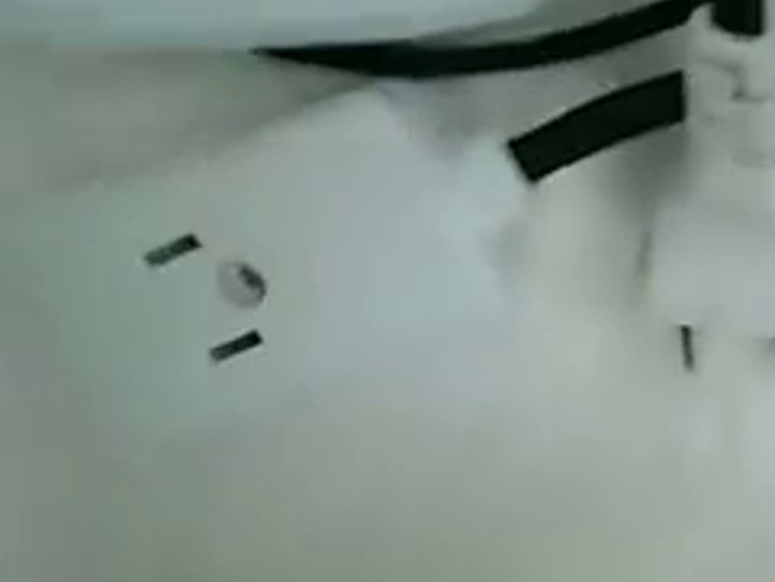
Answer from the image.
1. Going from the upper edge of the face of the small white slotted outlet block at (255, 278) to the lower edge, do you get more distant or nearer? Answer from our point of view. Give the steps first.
Normal (right, down, forward): (-0.37, 0.27, -0.89)
Result: More distant.
